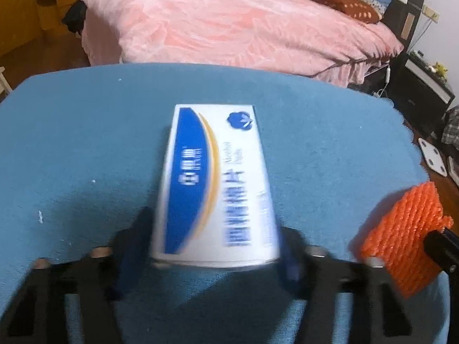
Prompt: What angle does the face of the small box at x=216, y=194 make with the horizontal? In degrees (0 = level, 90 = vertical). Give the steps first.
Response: Normal (right, down, forward): x=0.07, y=-0.55, z=-0.83
Up: x=0.13, y=-0.56, z=-0.82
Result: 4 deg

